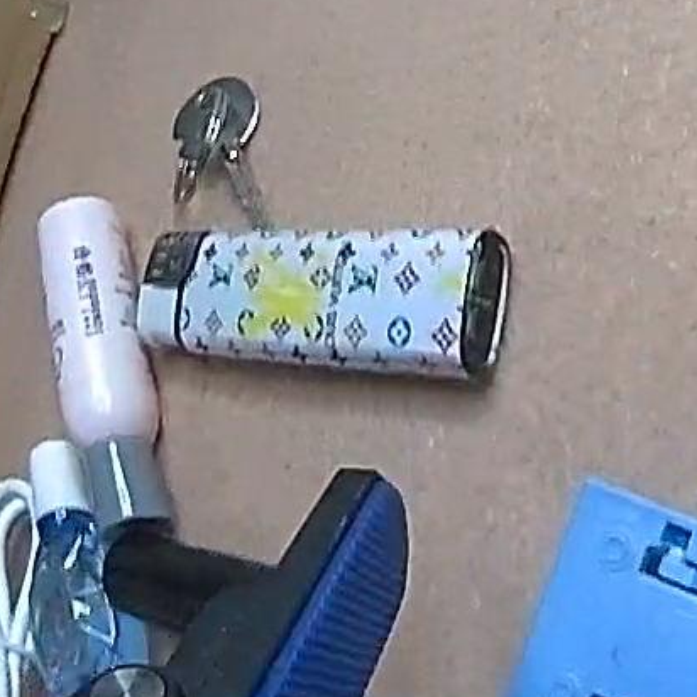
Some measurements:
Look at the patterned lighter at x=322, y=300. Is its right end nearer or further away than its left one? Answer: nearer
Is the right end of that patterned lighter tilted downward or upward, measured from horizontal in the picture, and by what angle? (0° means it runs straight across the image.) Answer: 3° down
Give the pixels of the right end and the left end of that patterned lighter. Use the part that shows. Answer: x=508, y=310 and x=138, y=288
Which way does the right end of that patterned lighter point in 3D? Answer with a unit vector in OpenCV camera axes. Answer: x=0.73, y=0.06, z=-0.68
